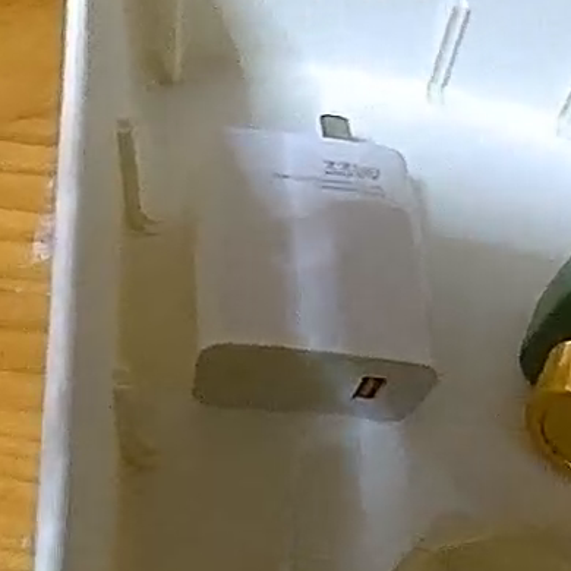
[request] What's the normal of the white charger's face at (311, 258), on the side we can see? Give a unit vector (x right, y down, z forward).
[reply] x=0.16, y=-0.55, z=-0.82
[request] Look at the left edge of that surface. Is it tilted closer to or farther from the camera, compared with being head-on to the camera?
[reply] Closer
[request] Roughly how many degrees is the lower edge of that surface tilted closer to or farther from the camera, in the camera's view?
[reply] Closer by 36°
